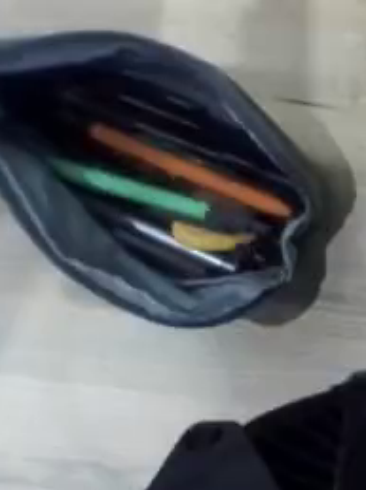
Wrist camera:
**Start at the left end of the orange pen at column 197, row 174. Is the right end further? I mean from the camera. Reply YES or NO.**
NO

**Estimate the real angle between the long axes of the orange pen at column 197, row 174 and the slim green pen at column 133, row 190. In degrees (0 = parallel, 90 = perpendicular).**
6°.

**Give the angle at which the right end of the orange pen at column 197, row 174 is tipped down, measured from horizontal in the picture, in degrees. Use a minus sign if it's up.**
23

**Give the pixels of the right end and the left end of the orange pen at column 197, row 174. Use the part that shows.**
column 291, row 213 and column 88, row 129

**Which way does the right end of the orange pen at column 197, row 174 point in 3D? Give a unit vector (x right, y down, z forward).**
x=0.79, y=0.36, z=-0.49

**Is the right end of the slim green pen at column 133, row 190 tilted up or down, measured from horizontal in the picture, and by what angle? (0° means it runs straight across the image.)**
Down by 17°.

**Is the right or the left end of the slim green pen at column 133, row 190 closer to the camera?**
Right.

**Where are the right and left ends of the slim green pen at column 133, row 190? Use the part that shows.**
column 209, row 213 and column 48, row 164

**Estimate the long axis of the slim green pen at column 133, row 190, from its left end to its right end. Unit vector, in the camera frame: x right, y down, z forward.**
x=0.83, y=0.26, z=-0.49

